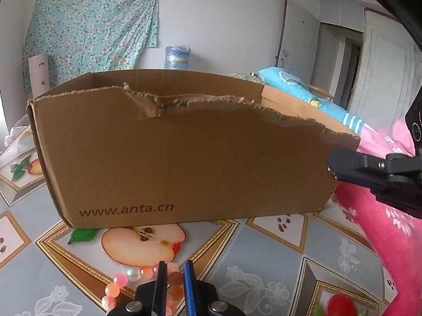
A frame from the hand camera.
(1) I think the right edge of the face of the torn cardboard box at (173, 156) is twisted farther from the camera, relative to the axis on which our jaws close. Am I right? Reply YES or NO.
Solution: YES
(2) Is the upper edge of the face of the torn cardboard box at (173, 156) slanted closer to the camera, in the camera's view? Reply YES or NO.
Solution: YES
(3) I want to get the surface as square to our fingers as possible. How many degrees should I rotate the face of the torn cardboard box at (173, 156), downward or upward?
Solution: Turn it up by 34°
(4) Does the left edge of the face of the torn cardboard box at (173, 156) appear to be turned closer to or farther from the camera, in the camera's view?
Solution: Closer
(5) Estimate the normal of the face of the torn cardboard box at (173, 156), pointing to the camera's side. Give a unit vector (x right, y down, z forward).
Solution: x=0.30, y=0.52, z=-0.80
